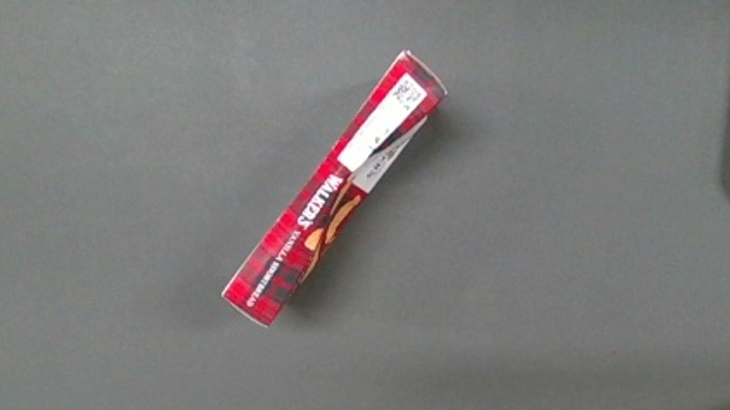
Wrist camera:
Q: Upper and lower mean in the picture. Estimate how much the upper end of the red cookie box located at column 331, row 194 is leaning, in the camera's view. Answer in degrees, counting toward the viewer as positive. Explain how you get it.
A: Ends: upper column 427, row 67; lower column 242, row 313
Axis, lower to upper (right, down, forward): [0.62, -0.78, -0.07]
Result: 5
